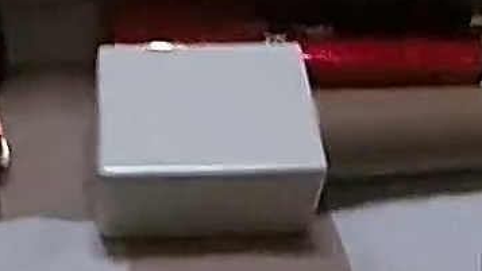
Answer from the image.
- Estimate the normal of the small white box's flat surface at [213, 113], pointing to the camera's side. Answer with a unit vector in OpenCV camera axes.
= (0.11, -0.57, -0.81)
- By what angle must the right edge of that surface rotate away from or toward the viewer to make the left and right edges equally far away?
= Turn it toward the viewer by 6 degrees.
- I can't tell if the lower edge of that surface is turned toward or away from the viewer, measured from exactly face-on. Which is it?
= Toward the viewer.
